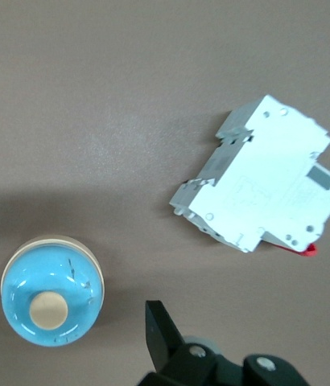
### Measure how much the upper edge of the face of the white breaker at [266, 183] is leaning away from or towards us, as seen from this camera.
1° towards us.

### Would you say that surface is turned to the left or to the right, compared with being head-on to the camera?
To the right.

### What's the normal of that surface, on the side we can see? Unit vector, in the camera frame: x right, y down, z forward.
x=0.28, y=0.04, z=-0.96

